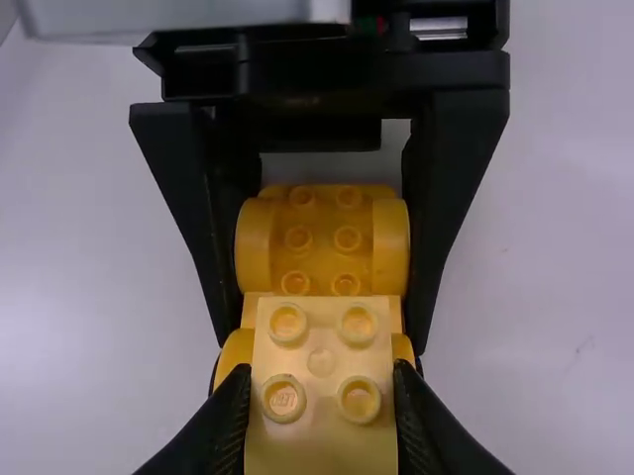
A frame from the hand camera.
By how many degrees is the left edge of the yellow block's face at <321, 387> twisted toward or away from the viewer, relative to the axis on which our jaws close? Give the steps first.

Normal (right, down, forward): [-0.06, -0.39, -0.92]
Line between the fingertips: [1.00, -0.01, -0.01]
Result: 3° away

